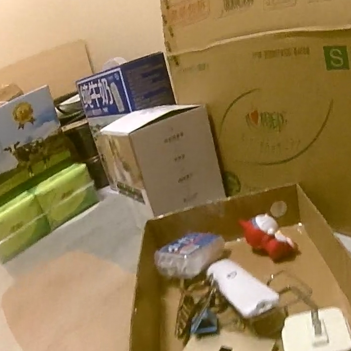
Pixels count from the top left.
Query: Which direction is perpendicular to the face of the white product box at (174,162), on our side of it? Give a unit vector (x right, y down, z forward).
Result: (0.50, 0.14, -0.86)
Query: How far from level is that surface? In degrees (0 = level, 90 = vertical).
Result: 89 degrees
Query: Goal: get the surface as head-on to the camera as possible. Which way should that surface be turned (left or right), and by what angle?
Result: turn it 30 degrees left
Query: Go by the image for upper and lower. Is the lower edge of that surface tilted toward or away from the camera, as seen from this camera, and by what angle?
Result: 7 degrees away
